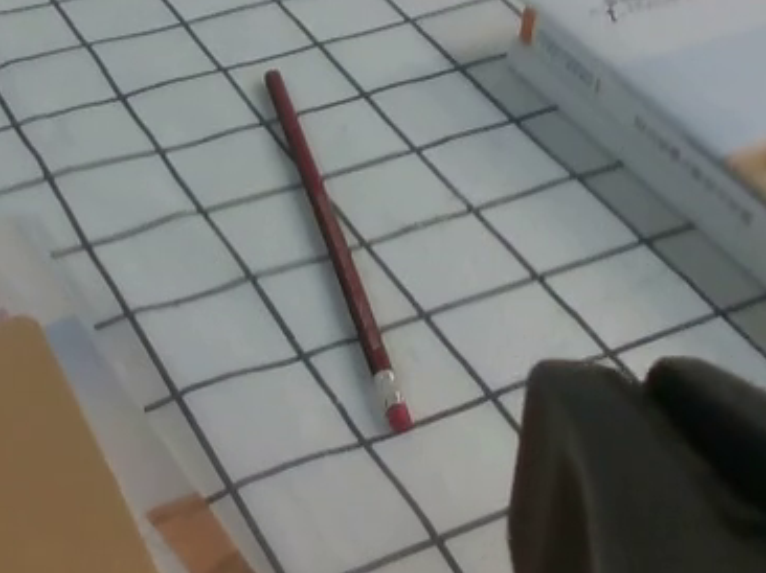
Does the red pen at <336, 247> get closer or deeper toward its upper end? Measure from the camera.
deeper

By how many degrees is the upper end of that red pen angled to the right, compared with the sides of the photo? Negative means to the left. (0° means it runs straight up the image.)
-20

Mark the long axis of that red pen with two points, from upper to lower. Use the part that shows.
<271, 70> and <404, 431>

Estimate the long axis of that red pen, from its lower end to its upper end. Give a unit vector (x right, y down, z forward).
x=-0.27, y=-0.72, z=0.64

